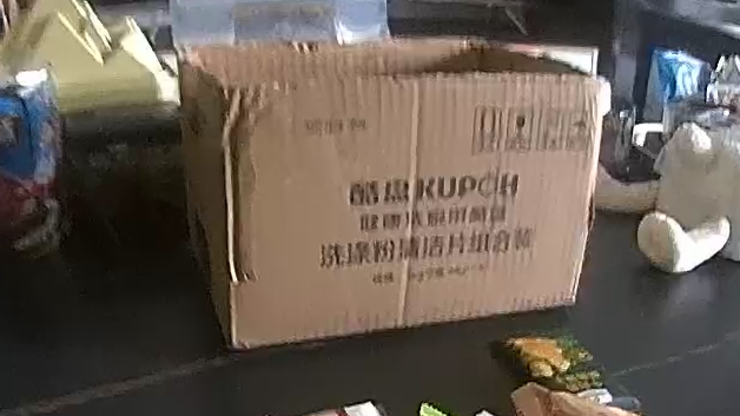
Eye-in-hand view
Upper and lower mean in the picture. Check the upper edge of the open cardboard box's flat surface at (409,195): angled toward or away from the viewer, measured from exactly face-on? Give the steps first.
Normal (right, down, forward): (0.34, 0.36, -0.87)
Result: toward the viewer
